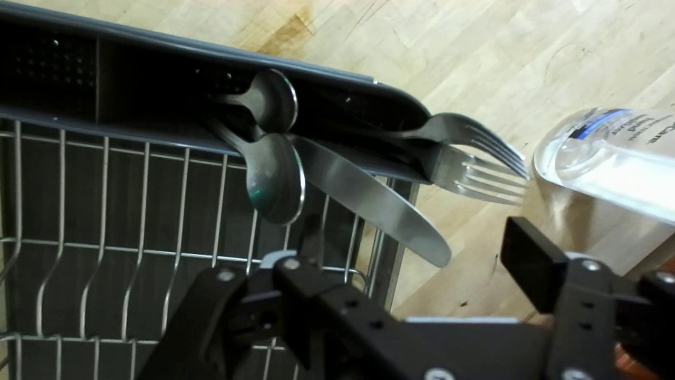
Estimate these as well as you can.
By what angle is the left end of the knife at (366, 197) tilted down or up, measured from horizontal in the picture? Up by 36°.
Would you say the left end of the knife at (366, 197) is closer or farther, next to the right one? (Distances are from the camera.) Farther.
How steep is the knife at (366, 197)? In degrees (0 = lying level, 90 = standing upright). 36°.
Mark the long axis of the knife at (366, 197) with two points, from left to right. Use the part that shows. (284, 137) and (451, 258)
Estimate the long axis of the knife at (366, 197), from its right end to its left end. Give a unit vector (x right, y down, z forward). x=-0.76, y=-0.56, z=0.34
